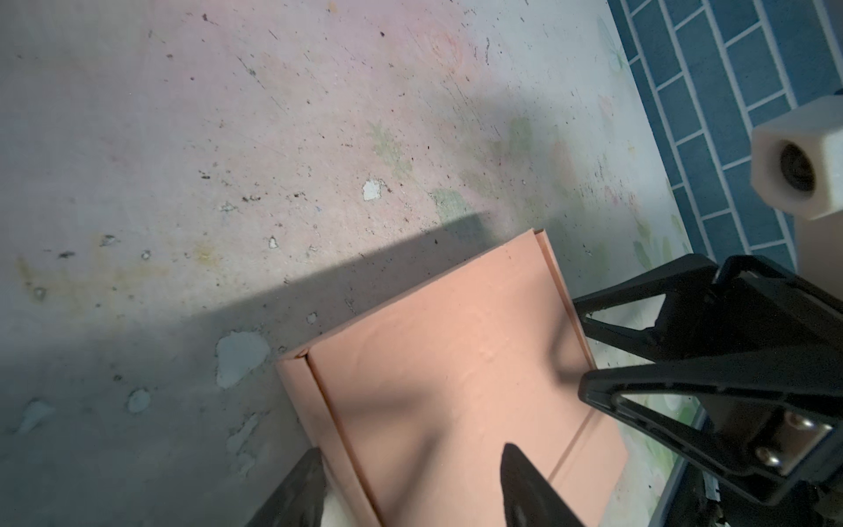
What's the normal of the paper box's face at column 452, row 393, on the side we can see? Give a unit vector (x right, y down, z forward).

x=0.55, y=-0.25, z=-0.79

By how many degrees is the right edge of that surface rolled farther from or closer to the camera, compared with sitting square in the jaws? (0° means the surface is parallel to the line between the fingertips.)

farther from the camera by 31 degrees

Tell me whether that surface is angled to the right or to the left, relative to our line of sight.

to the right

